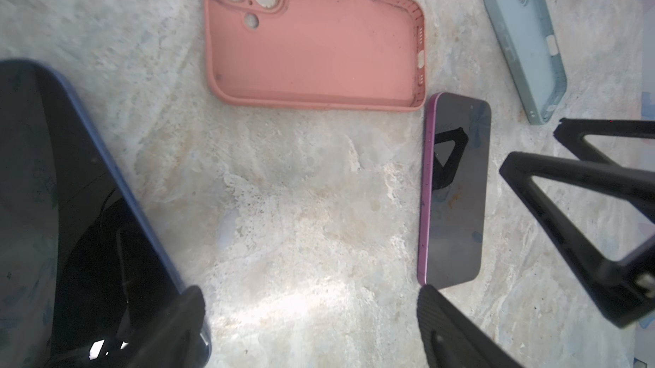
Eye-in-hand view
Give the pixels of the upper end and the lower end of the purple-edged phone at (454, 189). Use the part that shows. (458, 91) and (450, 292)
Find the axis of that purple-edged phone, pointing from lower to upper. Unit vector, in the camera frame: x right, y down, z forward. (0.02, -0.99, -0.14)
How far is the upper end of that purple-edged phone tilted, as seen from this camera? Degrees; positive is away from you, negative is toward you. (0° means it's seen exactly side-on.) -8
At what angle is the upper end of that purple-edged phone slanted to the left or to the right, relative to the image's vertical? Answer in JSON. {"direction": "right", "degrees": 3}
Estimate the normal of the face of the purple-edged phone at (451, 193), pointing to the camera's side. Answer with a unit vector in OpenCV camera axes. (0.46, 0.13, -0.88)
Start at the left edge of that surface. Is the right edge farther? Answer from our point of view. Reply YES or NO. YES
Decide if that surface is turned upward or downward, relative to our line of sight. Down
